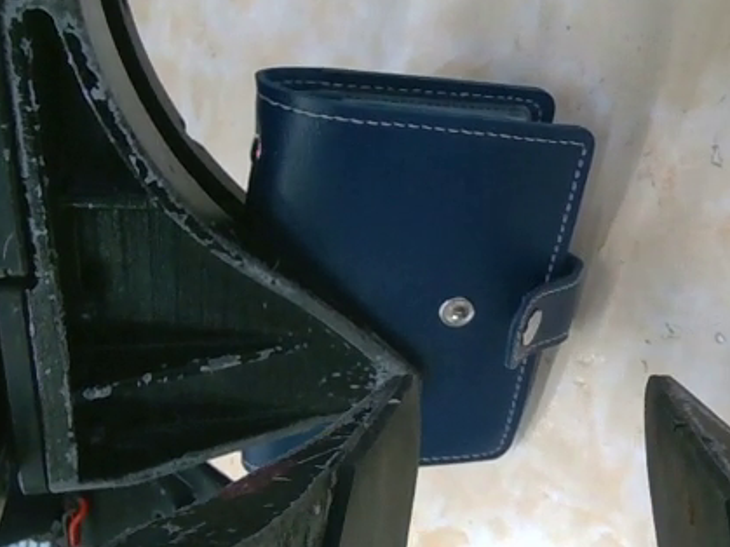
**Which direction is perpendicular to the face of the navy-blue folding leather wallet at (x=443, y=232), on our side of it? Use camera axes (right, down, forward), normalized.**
[0.13, 0.45, -0.88]

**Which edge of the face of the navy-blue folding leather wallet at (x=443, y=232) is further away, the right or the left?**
right

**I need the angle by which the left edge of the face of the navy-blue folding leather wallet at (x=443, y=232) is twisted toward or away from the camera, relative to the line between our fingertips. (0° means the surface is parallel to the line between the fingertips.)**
19 degrees toward

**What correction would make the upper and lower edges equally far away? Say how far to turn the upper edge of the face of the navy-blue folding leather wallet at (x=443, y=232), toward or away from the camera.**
turn it 24 degrees away from the camera

